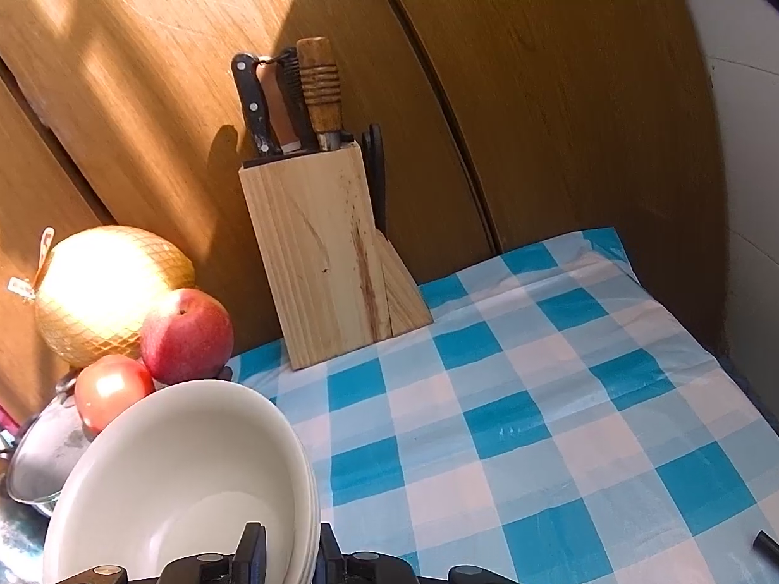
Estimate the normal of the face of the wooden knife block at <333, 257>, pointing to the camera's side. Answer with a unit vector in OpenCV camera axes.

(0.13, 0.41, -0.90)

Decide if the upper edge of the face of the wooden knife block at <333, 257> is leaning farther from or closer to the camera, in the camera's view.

closer

